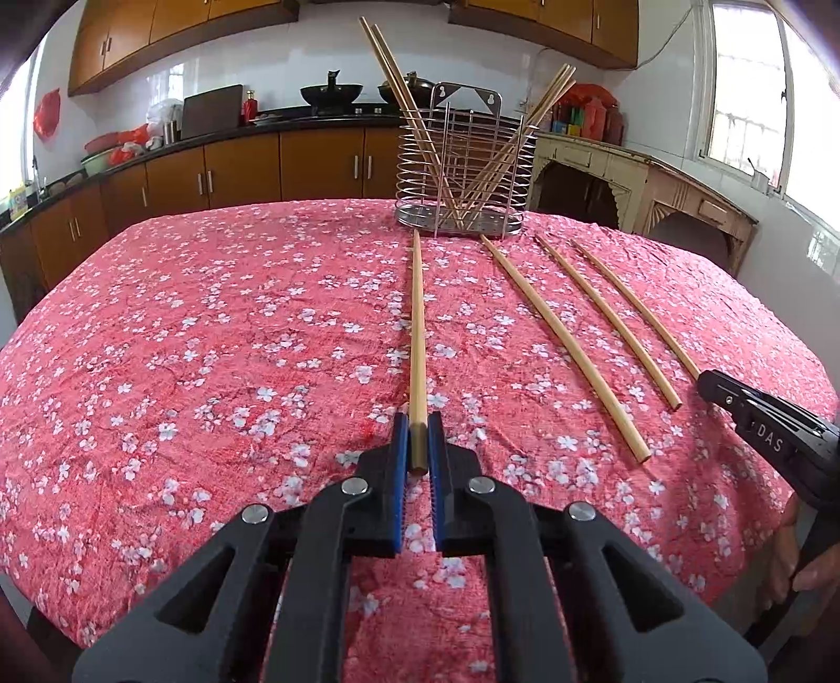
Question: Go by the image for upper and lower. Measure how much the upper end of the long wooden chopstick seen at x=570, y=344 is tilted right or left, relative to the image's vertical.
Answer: 36 degrees left

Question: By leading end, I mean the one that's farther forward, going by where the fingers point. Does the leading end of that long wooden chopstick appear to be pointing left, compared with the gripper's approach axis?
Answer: yes

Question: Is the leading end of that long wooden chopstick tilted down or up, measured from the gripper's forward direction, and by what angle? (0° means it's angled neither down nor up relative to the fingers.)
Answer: 24 degrees up

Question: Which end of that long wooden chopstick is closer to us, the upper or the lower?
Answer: the lower end

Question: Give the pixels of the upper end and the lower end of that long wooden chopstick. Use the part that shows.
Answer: x=480, y=235 and x=646, y=460

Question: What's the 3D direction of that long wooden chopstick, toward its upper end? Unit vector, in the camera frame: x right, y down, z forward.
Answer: x=-0.17, y=-0.63, z=0.76

